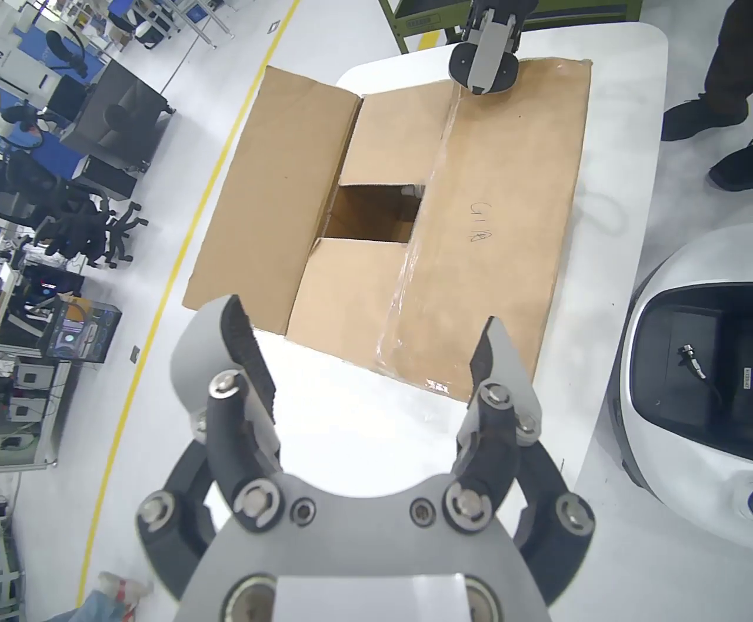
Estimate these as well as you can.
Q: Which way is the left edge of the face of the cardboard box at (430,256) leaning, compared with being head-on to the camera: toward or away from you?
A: Away from me.
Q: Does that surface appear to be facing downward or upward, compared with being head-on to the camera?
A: Upward.
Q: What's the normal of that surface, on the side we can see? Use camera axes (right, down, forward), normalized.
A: [-0.46, -0.23, -0.86]
